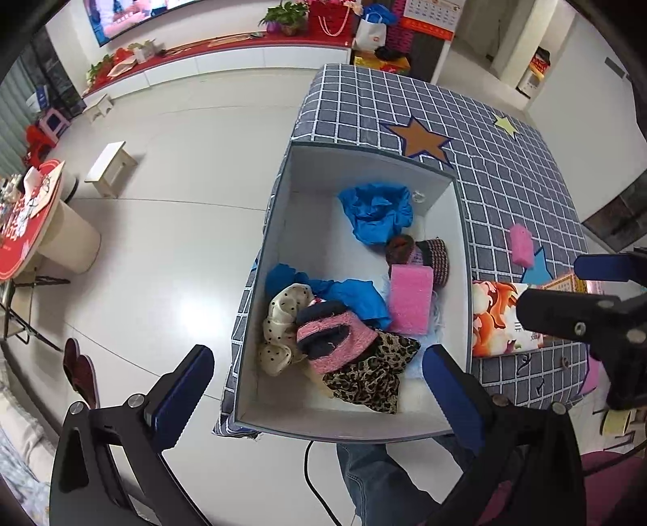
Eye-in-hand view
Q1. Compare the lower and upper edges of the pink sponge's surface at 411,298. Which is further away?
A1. The lower edge.

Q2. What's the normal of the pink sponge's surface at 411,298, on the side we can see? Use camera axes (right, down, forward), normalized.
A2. (-0.17, 0.15, -0.97)

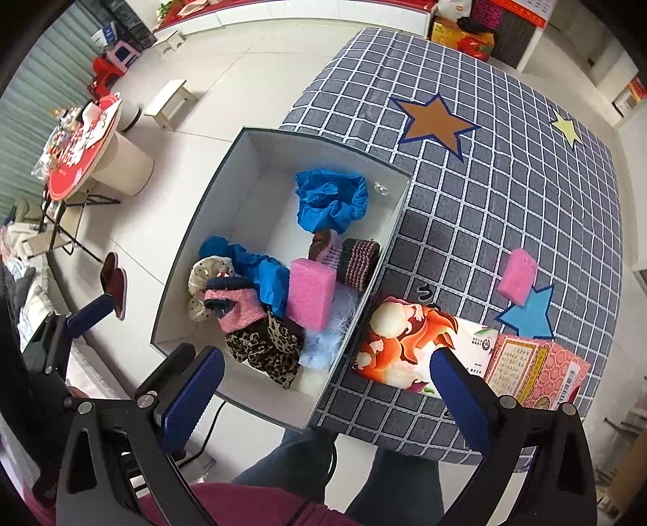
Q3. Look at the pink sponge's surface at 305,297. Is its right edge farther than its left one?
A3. No.

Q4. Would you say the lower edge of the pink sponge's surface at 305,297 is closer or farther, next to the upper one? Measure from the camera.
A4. Farther.

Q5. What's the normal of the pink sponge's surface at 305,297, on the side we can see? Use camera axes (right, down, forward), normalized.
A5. (-0.43, 0.26, -0.86)

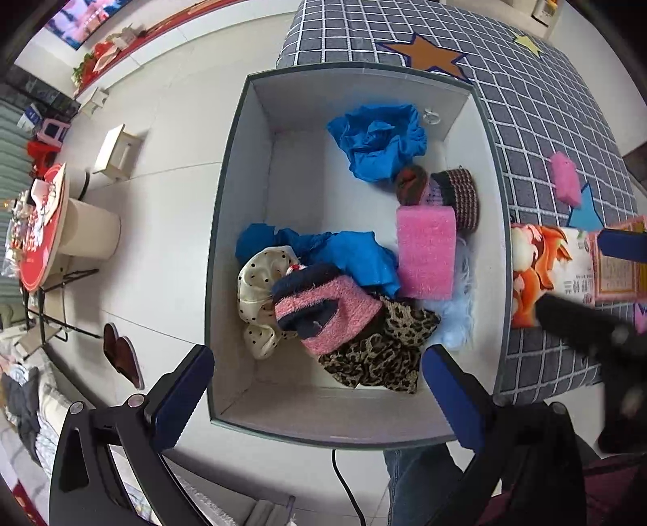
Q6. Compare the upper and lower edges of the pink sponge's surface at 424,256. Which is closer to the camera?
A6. The upper edge.

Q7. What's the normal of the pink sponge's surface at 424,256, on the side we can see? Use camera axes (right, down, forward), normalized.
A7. (-0.29, 0.38, -0.88)

